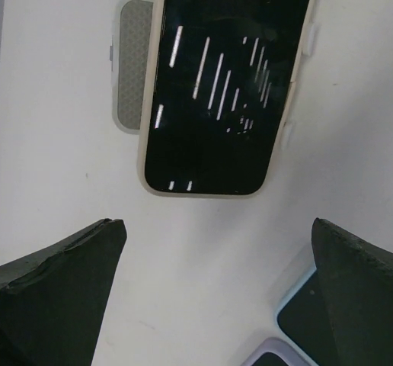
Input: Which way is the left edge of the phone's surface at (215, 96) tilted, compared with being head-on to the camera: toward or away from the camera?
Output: Toward the camera
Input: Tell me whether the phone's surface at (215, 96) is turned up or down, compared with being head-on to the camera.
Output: Down
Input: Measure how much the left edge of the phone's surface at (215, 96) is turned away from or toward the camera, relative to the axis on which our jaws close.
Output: 17° toward the camera
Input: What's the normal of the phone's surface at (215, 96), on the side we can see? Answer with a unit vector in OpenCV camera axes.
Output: (0.22, 0.39, -0.90)
